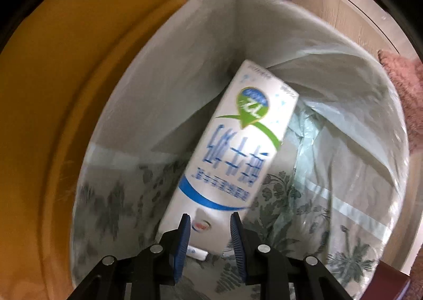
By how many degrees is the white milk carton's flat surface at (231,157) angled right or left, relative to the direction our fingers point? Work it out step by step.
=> Normal (right, down, forward): x=0.09, y=0.00, z=-1.00
Fingers: x=-0.03, y=-0.10, z=0.99
Result: right by 3°
